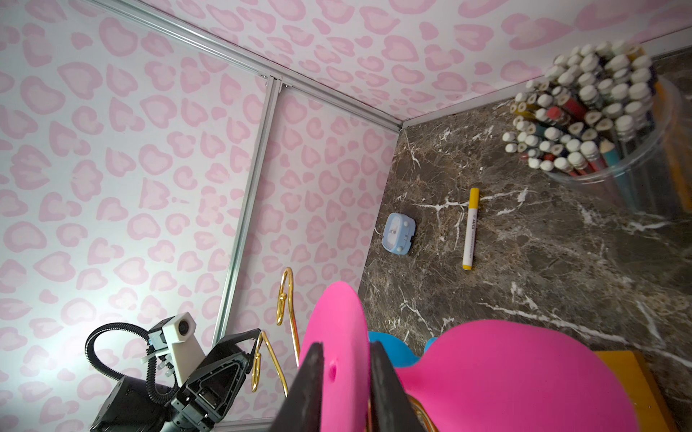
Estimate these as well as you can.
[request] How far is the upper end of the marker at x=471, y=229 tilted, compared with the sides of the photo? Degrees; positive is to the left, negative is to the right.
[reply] -6
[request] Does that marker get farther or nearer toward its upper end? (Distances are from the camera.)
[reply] Farther
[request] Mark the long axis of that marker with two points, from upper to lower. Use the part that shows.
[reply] x=475, y=187 and x=466, y=270
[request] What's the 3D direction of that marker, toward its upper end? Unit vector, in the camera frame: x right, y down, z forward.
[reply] [0.18, -0.97, 0.13]
